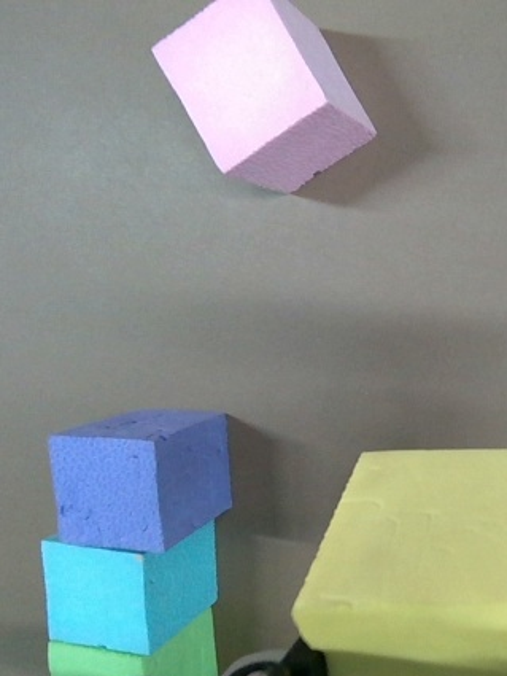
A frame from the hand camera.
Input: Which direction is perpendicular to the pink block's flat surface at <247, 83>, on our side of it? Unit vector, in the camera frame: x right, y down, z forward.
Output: [-0.52, 0.10, -0.85]
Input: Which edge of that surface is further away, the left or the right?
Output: The left edge.
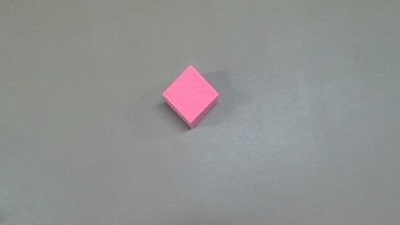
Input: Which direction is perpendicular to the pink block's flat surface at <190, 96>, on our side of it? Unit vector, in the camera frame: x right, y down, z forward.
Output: [-0.01, -0.14, -0.99]
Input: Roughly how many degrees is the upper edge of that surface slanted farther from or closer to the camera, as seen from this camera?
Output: 10 deg farther from the camera.
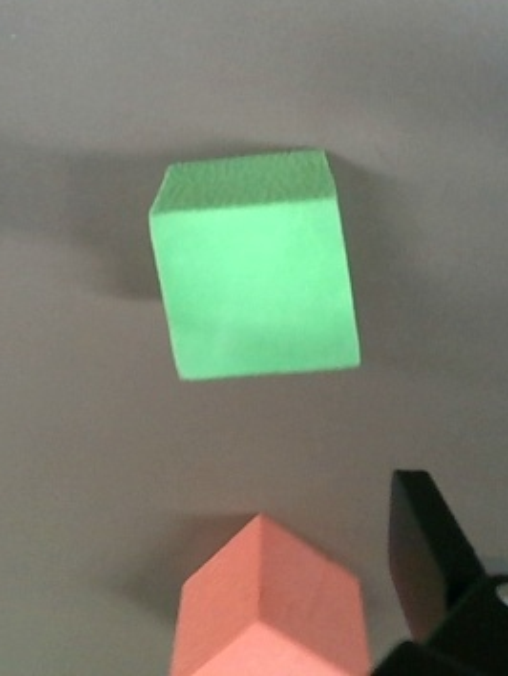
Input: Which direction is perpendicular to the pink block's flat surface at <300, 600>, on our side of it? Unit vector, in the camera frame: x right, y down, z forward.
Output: [0.62, -0.67, -0.41]
